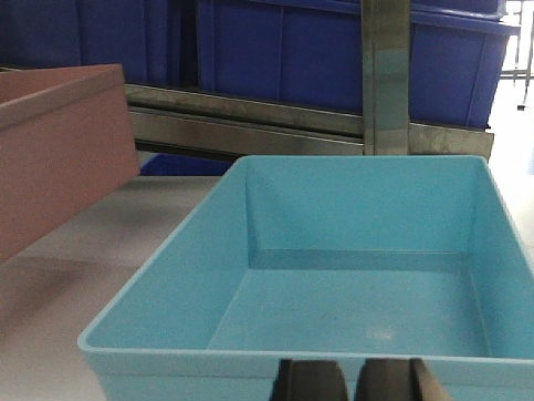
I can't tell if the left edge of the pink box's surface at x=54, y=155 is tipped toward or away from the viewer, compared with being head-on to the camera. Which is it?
Toward
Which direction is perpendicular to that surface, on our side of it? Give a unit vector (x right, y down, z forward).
(0.93, -0.04, -0.37)
